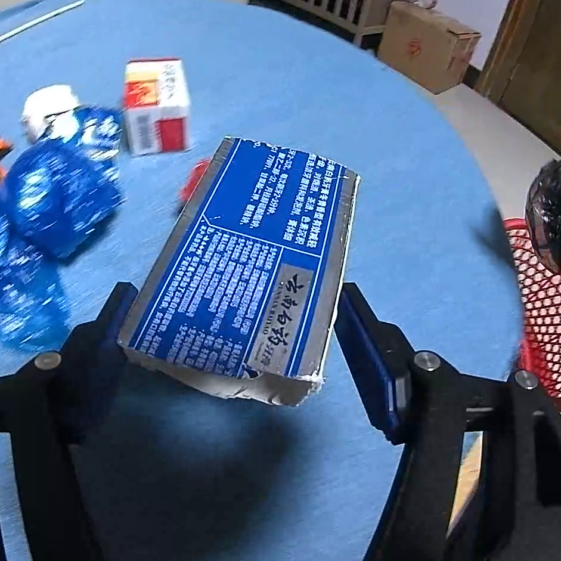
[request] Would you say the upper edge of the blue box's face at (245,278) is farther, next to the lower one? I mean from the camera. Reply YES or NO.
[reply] YES
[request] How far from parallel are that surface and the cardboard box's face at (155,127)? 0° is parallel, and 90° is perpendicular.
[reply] 89°.
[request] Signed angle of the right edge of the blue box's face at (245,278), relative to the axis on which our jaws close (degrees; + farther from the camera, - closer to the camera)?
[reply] -1
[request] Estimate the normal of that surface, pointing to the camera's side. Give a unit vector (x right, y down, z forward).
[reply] [0.11, -0.49, -0.87]
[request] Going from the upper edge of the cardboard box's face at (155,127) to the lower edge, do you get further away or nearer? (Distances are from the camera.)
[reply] Further away.
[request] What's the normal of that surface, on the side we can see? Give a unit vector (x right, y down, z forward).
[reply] [0.32, 0.85, -0.42]
